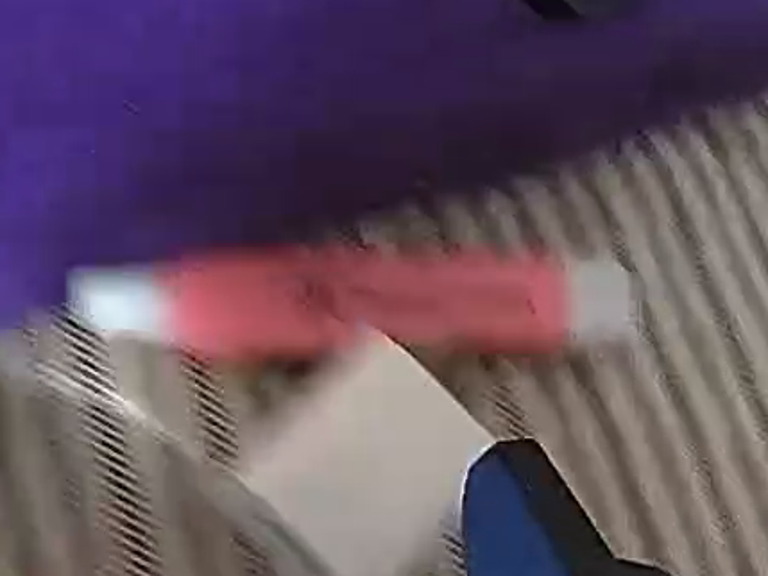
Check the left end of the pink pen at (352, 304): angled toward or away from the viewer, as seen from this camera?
Toward
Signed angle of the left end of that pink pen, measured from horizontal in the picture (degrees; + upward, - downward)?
0
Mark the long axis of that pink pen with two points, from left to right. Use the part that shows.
(68, 301) and (634, 301)
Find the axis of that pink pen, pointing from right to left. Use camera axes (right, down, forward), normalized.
(-0.96, 0.00, -0.29)
